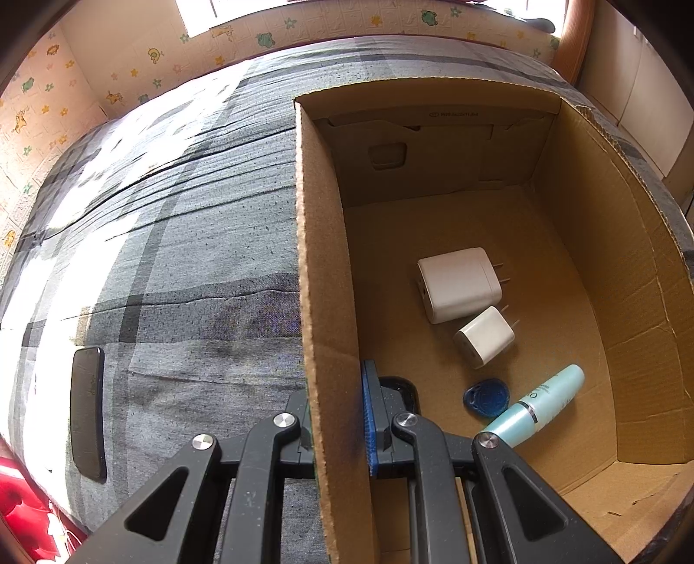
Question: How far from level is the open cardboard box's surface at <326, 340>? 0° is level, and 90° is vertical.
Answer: 73 degrees.

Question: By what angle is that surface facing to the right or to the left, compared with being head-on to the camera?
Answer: Right by 65 degrees.

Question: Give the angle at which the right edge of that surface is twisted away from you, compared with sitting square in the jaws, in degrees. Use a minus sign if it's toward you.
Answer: 65

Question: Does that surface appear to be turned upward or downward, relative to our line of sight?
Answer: Up.

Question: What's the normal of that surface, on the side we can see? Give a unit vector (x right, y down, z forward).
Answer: x=0.92, y=-0.27, z=-0.30

